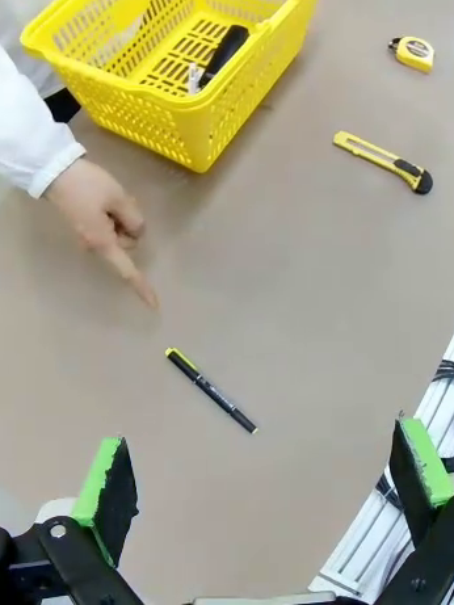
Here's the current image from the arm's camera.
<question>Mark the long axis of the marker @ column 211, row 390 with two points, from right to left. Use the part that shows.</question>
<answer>column 255, row 432 and column 167, row 349</answer>
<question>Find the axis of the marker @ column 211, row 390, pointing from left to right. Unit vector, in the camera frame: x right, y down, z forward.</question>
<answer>x=0.72, y=0.66, z=-0.22</answer>
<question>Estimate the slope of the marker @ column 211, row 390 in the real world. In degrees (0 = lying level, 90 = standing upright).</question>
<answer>0°</answer>
